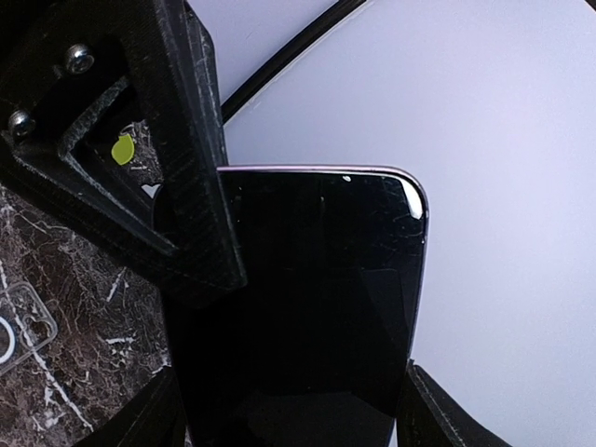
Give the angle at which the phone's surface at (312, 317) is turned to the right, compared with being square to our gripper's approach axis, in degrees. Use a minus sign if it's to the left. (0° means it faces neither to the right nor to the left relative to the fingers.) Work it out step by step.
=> Normal (right, down, forward): [0.03, 0.19, -0.98]
Fingers: [-0.02, -0.43, 0.90]
Result: 1
